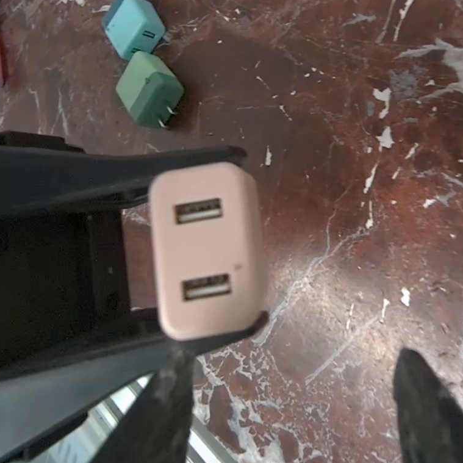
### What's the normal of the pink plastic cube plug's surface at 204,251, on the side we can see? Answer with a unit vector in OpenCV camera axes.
(-0.11, 0.04, -0.99)

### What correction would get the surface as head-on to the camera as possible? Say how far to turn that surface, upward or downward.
Turn it 5 degrees up

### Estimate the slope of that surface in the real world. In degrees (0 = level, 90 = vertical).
33 degrees

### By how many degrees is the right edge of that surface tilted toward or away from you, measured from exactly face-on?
10 degrees toward

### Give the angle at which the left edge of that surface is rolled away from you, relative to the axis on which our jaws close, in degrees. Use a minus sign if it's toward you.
-1

